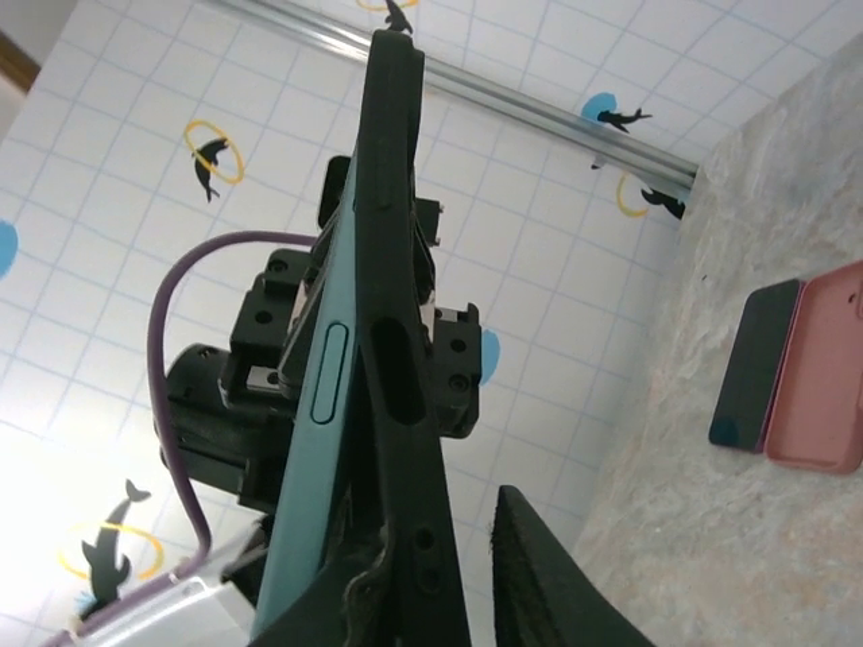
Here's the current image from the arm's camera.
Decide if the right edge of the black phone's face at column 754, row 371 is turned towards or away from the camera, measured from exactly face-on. Towards the camera
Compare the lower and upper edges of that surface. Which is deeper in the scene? The upper edge
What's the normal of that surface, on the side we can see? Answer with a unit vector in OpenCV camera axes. (-0.94, -0.35, 0.00)
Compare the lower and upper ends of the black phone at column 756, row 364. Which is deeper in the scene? The upper end
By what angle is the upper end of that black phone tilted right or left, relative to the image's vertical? Right by 17°
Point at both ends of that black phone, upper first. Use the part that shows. column 782, row 277 and column 730, row 449
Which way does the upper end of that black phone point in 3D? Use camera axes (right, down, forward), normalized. (0.35, -0.93, 0.10)
